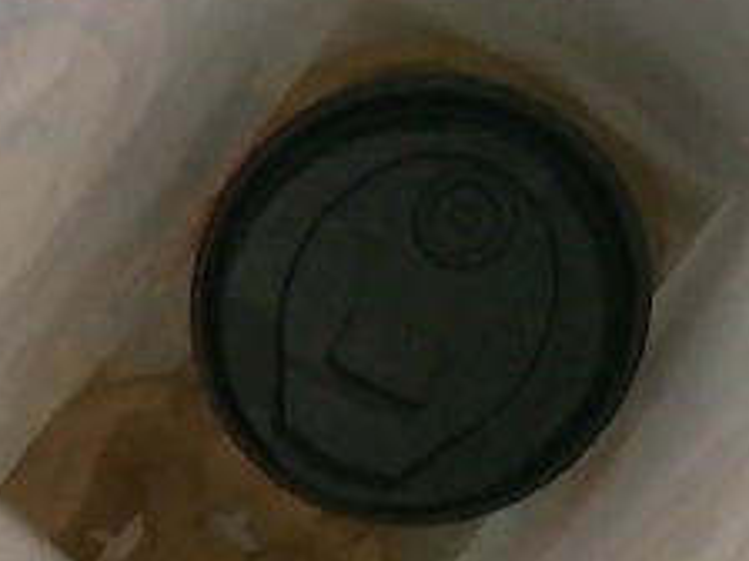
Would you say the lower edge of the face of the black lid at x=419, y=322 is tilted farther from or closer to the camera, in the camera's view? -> farther
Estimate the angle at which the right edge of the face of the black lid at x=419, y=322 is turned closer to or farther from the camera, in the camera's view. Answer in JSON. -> {"direction": "none", "degrees": 0}
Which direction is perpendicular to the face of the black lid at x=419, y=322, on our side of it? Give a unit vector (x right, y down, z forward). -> [-0.04, 0.13, -0.99]
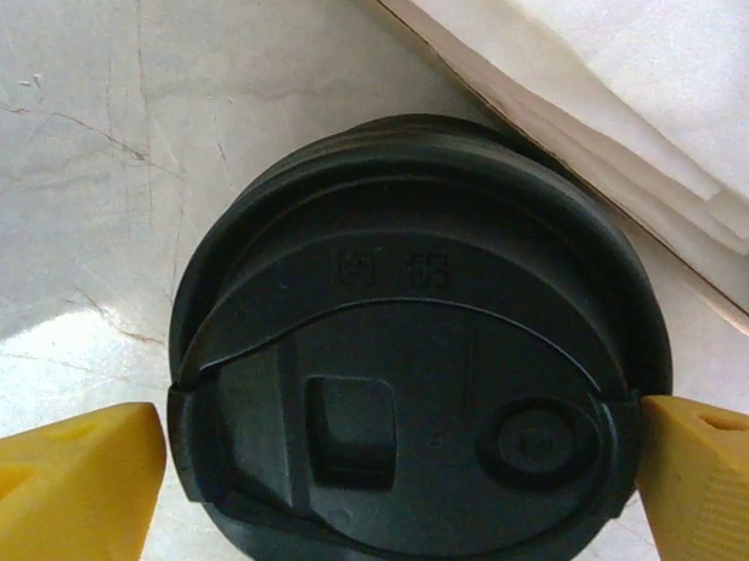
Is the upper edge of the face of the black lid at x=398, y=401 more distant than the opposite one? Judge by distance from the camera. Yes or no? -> no
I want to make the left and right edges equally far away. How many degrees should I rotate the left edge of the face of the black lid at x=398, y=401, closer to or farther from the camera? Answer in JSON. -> {"turn": "closer", "degrees": 5}
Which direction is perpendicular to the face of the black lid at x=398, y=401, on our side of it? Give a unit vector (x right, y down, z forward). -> [-0.11, 0.37, -0.92]
